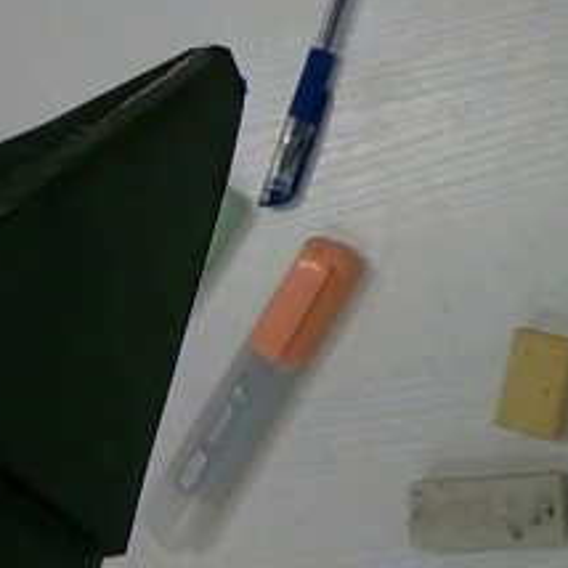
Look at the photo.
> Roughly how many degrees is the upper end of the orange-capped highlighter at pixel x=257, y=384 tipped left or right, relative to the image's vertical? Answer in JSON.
{"direction": "right", "degrees": 30}
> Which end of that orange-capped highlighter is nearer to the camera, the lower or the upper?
upper
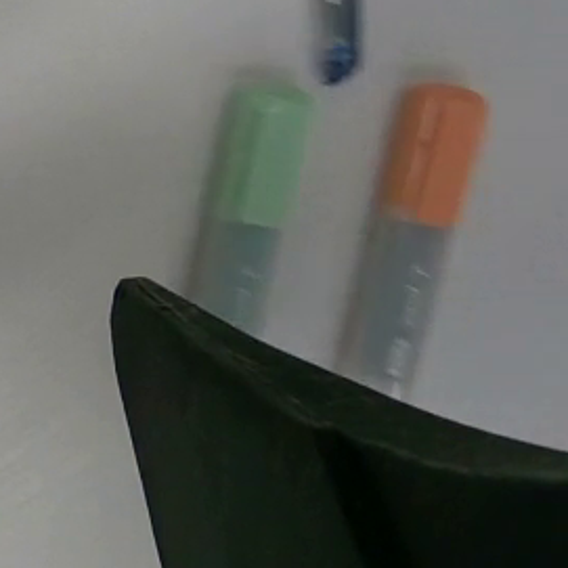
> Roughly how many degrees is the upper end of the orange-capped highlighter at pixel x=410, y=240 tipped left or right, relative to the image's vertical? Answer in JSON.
{"direction": "right", "degrees": 13}
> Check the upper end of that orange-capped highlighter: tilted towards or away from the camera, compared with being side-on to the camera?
towards
